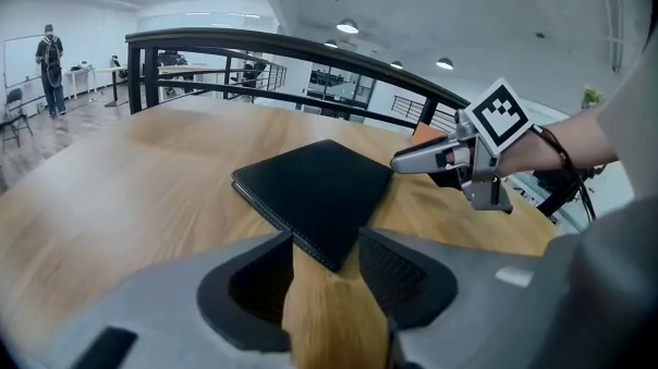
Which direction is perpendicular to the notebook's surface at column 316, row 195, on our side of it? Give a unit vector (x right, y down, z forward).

[0.26, -0.77, -0.58]

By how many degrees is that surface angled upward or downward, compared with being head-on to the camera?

48° upward.

